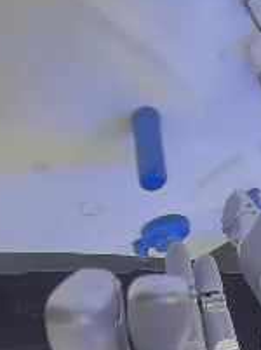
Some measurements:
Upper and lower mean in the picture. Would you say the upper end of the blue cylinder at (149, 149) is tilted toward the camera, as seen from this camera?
no
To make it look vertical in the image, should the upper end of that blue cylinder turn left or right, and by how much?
turn it right by 7 degrees
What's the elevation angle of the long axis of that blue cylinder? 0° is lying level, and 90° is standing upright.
88 degrees
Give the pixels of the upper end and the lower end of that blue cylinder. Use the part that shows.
(145, 107) and (154, 190)
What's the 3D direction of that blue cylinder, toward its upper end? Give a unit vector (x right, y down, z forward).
(-0.12, -0.81, 0.58)
